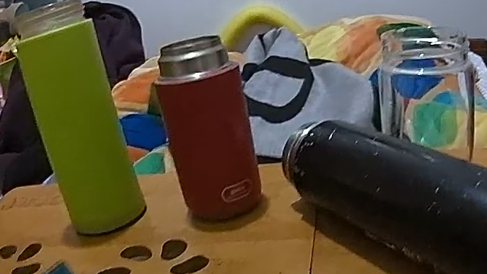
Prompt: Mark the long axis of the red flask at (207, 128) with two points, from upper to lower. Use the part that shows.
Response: (193, 38) and (223, 219)

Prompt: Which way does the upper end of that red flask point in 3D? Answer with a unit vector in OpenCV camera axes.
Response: (-0.13, -0.95, -0.29)

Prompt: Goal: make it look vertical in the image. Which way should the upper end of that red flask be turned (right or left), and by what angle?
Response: turn it 9° right

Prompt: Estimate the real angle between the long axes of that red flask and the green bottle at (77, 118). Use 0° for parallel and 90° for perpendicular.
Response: 5°

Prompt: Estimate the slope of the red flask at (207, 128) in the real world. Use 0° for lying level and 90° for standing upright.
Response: 86°

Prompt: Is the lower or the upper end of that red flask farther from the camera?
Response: lower

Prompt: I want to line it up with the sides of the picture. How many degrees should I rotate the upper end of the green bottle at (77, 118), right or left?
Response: turn it 18° right

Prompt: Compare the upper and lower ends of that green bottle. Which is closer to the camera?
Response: upper

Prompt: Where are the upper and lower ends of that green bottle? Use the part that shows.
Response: (44, 7) and (117, 229)

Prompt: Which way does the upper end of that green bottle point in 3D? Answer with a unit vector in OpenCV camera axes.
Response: (-0.20, -0.92, -0.33)

